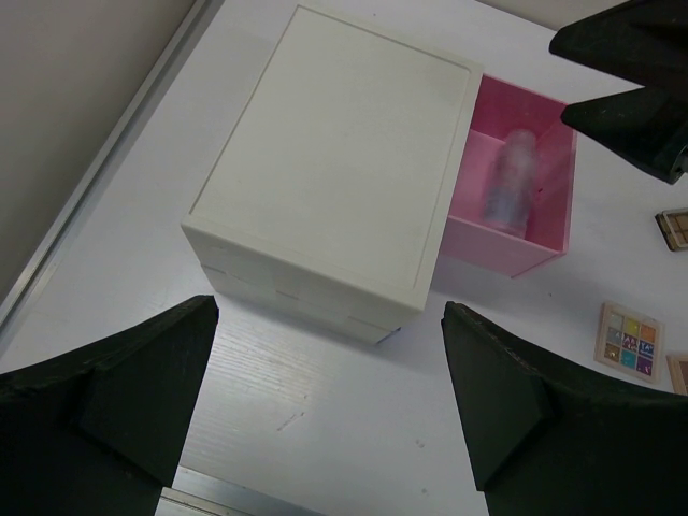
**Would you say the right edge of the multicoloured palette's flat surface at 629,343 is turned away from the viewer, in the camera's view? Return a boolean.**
true

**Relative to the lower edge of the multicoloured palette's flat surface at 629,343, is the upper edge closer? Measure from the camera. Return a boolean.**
false

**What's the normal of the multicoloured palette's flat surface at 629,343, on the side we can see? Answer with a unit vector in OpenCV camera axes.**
(0.14, -0.34, -0.93)

